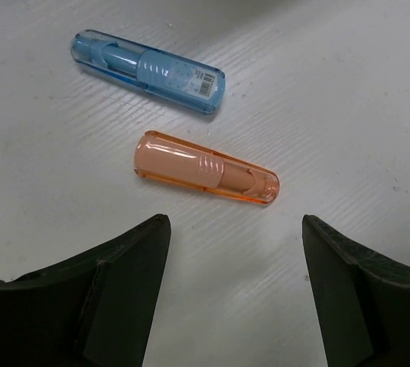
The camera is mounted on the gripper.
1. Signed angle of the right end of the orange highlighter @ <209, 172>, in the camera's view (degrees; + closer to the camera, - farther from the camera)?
-6
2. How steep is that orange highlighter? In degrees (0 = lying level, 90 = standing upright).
2 deg
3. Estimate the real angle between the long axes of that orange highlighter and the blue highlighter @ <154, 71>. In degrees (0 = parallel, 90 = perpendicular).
7 deg
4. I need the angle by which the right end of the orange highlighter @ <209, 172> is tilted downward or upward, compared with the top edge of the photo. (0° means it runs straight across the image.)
Down by 15 deg
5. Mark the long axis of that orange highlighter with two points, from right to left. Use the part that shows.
<278, 190> and <135, 152>
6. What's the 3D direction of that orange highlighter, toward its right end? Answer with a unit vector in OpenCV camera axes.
(0.96, 0.25, 0.09)
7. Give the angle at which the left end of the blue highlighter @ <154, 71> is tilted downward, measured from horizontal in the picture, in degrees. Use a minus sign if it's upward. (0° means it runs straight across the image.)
-20
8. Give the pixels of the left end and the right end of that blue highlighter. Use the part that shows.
<72, 41> and <222, 97>
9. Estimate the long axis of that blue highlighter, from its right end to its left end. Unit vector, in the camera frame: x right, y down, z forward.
(-0.95, -0.32, 0.01)
